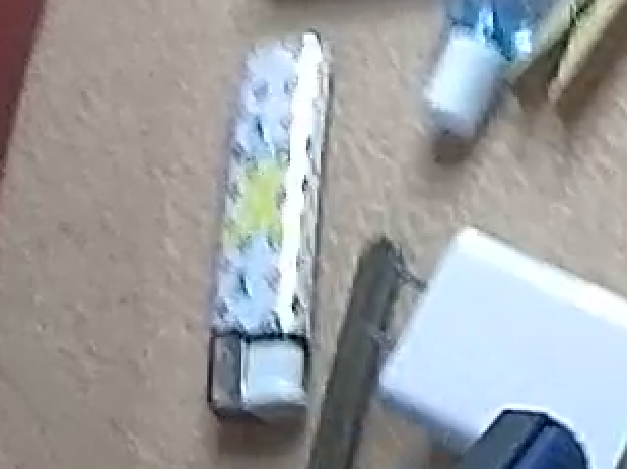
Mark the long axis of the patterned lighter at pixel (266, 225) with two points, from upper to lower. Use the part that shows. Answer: (286, 28) and (258, 423)
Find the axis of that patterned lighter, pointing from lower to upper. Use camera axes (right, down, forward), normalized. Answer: x=0.06, y=-0.89, z=0.44
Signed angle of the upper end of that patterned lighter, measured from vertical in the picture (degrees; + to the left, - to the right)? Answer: -4
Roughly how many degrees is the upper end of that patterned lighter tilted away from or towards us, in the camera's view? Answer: 27 degrees away from us
